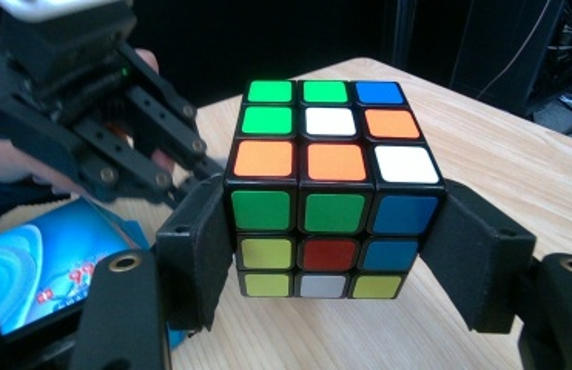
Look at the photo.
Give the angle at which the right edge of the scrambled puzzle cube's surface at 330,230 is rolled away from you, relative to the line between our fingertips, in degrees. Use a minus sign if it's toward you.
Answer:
0
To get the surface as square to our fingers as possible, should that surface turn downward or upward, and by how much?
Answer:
Turn it 23 degrees up
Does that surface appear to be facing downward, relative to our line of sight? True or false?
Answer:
True
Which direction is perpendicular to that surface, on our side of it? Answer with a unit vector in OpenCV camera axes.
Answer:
(-0.02, 0.65, -0.76)
